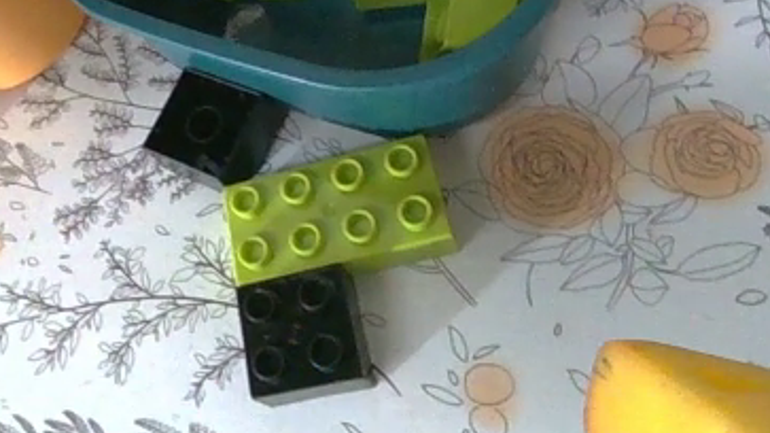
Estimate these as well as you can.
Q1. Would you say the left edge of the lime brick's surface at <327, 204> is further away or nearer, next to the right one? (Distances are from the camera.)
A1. Further away

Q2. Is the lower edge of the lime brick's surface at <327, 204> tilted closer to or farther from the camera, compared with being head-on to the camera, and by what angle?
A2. 17 deg closer to the camera

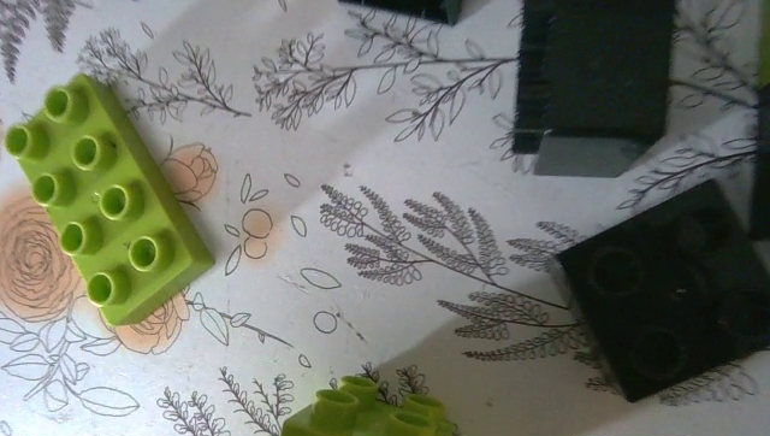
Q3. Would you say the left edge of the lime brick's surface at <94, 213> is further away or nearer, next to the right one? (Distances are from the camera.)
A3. Further away

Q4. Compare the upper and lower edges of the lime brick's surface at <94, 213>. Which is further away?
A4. The upper edge

